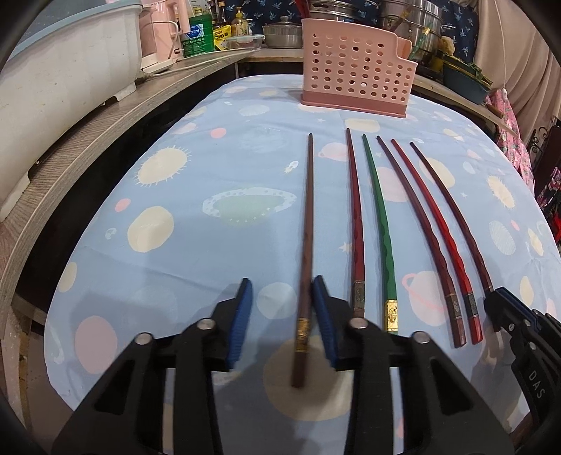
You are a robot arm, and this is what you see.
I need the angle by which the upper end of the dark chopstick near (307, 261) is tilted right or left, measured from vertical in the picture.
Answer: Right by 3°
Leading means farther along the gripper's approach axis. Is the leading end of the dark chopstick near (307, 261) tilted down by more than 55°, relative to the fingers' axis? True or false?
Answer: False
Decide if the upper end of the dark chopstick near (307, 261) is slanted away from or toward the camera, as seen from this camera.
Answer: Away from the camera
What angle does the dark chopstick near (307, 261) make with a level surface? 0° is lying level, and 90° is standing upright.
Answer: 0°
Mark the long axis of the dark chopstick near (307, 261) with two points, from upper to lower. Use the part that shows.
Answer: (310, 133) and (297, 387)
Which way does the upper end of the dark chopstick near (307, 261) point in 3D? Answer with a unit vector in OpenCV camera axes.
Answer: [0.11, -0.80, 0.59]
